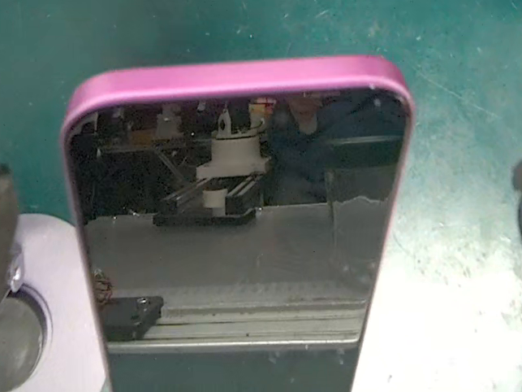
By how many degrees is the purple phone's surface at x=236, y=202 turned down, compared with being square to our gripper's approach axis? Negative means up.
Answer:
2
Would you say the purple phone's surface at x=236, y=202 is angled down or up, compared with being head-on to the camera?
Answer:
down
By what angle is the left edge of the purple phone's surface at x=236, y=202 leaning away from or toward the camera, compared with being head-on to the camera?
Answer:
toward by 8 degrees
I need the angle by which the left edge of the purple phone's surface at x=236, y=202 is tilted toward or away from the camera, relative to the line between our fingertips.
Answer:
toward by 5 degrees
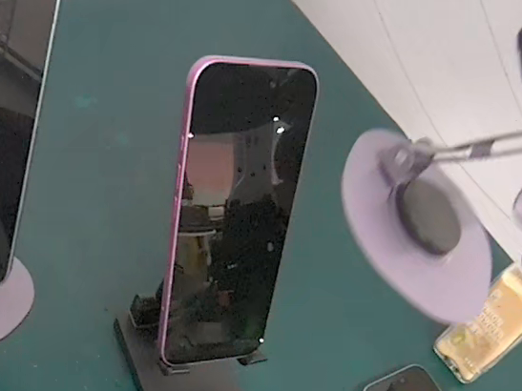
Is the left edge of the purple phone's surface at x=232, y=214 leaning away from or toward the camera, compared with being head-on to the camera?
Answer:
toward
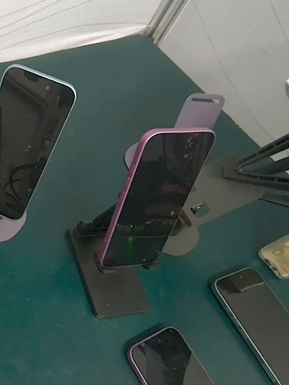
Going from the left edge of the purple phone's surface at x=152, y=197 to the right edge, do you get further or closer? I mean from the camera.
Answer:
further
